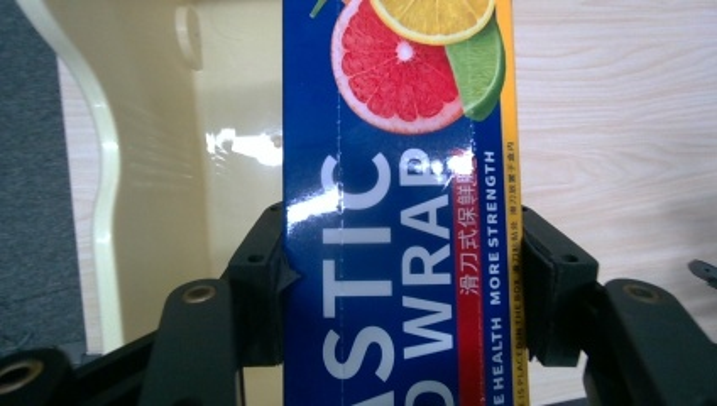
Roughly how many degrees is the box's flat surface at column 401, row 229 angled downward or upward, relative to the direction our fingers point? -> 23 degrees up
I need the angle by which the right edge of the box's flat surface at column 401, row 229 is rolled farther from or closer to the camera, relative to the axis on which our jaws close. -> 0 degrees
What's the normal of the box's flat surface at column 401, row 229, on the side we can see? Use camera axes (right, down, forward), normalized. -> x=0.00, y=-0.09, z=-1.00
